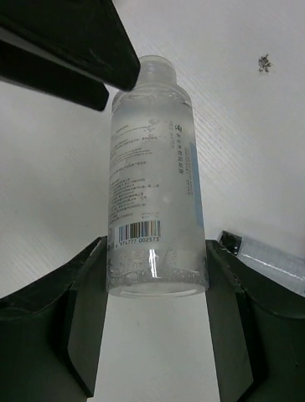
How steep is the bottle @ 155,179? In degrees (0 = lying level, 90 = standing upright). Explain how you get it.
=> Ends: lower 157,297; upper 154,56
Axis, upper to lower (right, down, forward): (0.01, 0.93, -0.37)
Up: (-0.07, -0.11, -0.99)
Result: 15°
